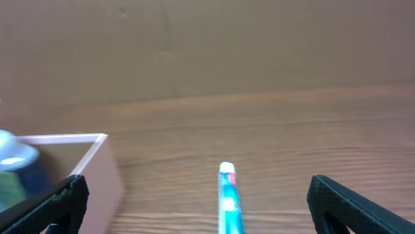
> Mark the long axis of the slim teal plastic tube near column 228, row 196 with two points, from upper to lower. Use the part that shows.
column 226, row 162 and column 230, row 233
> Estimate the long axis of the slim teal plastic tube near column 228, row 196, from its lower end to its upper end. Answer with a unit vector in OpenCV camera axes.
(0.03, -0.55, 0.83)
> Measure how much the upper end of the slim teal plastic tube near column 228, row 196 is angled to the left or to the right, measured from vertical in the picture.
left by 3 deg
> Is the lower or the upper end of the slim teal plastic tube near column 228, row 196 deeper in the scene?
upper
